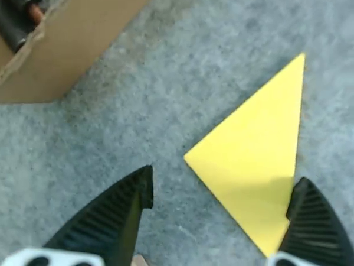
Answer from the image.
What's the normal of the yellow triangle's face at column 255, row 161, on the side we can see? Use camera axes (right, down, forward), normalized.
(-0.31, 0.10, -0.94)
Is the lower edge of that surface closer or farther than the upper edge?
farther
